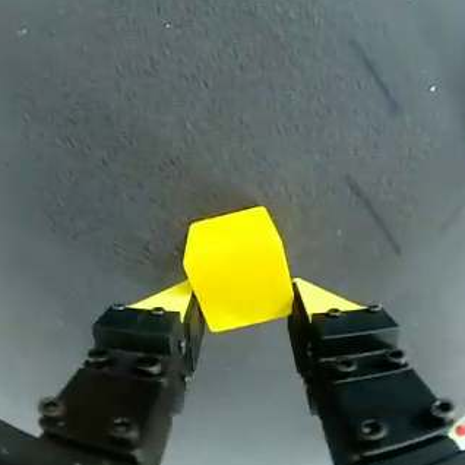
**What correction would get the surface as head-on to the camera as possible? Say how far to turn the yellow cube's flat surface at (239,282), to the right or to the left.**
turn it 7° left

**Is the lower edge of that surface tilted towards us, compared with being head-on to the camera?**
nope

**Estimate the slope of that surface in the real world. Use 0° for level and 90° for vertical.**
2°

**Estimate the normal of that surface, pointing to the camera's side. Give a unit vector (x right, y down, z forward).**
(0.09, 0.36, -0.93)

